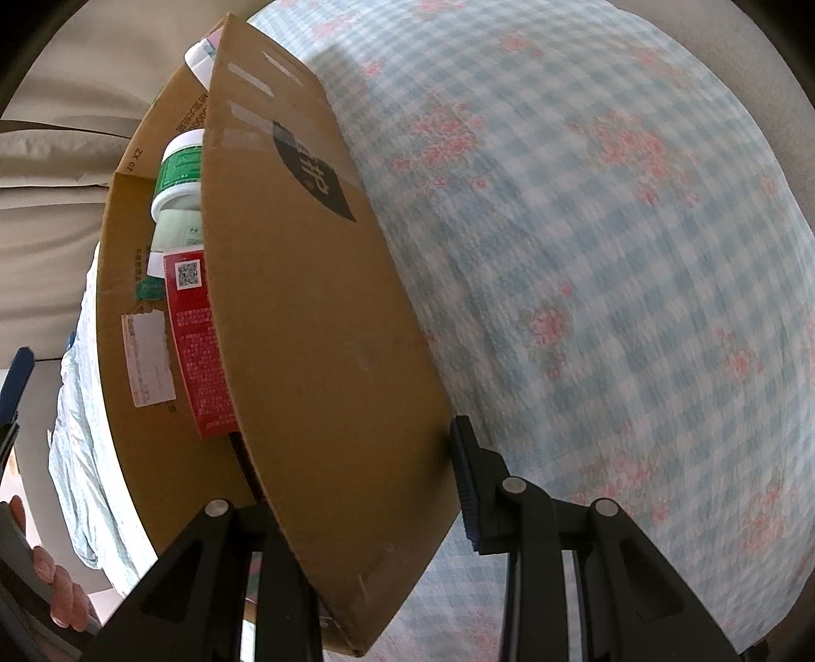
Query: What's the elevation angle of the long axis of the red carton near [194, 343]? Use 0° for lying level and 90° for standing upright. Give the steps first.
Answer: Ends: upper [179, 248]; lower [221, 436]
Axis, lower to upper (right, down, forward): x=0.07, y=-0.92, z=-0.40
Up: x=-0.42, y=-0.03, z=-0.91
Result: 21°.
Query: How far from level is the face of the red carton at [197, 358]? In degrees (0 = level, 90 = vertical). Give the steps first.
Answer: Normal (right, down, forward): x=0.59, y=0.35, z=-0.73
Up: x=-0.42, y=-0.03, z=-0.91
Result: 66°.
